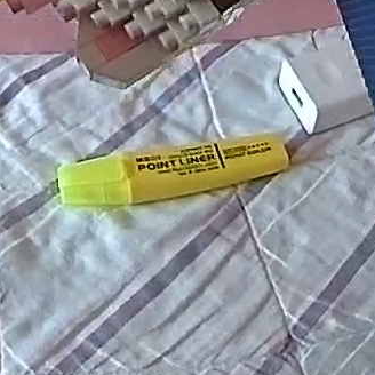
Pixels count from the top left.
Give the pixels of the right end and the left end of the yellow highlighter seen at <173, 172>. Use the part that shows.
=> <286, 149> and <57, 188>
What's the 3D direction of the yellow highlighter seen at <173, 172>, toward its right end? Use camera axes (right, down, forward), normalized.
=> (0.96, -0.19, 0.21)
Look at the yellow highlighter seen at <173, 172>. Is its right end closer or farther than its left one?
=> Farther.
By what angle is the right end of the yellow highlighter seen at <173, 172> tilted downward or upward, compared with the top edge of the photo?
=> Up by 10°.
